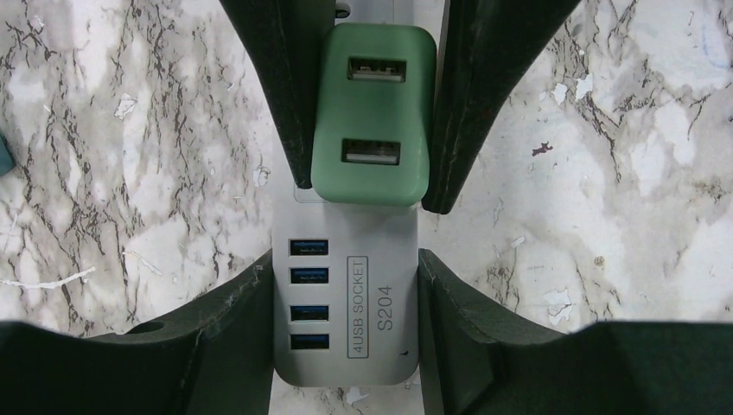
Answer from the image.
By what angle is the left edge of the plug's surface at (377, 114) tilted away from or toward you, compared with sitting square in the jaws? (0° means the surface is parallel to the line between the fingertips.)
away from me by 2°
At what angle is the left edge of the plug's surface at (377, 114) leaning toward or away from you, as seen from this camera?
0°
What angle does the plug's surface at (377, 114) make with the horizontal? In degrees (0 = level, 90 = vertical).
0°
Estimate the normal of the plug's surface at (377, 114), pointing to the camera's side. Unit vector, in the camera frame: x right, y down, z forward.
x=-0.02, y=-0.06, z=-1.00
